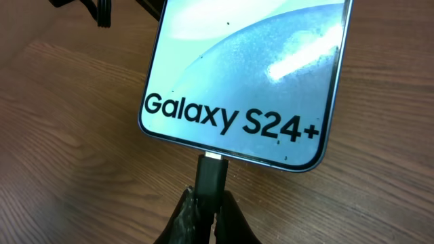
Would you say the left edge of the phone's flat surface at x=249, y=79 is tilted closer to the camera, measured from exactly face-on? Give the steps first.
Normal (right, down, forward): (-0.31, -0.13, -0.94)
Result: No.
